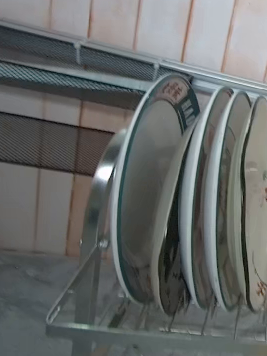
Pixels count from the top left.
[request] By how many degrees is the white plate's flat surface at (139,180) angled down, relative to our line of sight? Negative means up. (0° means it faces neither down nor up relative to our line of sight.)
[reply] -5
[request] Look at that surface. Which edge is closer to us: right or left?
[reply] Left
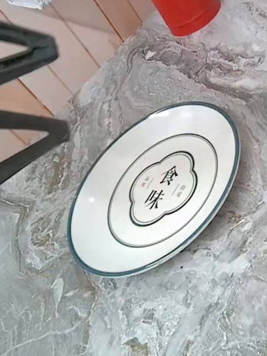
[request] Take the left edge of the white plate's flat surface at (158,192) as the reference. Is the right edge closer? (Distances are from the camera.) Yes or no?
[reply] Yes
